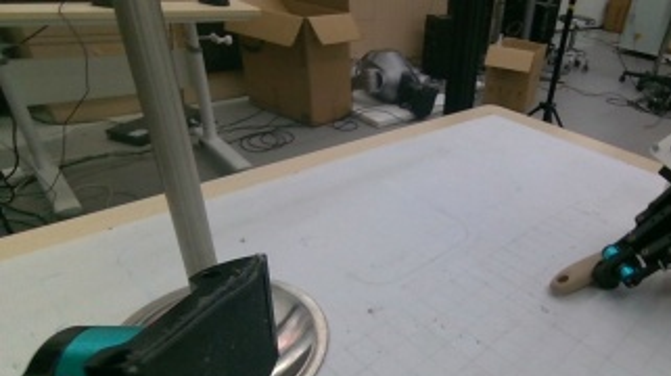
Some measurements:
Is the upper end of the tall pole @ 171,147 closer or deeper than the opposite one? closer
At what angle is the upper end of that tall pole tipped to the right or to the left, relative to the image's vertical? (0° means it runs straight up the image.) 13 deg to the left
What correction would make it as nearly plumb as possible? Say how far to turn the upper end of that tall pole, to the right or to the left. turn it 1 deg to the left
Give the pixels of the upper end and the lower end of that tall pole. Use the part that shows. 137,0 and 201,274
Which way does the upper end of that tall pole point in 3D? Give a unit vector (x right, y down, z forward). (-0.01, -0.90, -0.44)
